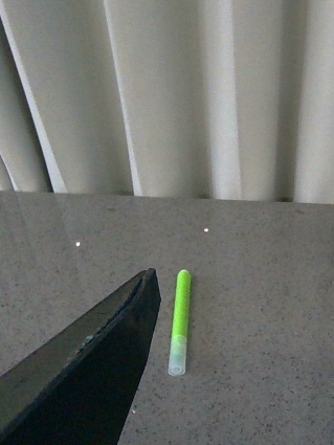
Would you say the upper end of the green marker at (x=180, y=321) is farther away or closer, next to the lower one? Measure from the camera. Farther away.
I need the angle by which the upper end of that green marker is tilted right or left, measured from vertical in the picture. 5° right.
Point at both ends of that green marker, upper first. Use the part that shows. (x=185, y=270) and (x=176, y=375)
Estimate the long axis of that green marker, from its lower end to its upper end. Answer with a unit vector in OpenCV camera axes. (0.09, -0.59, 0.80)
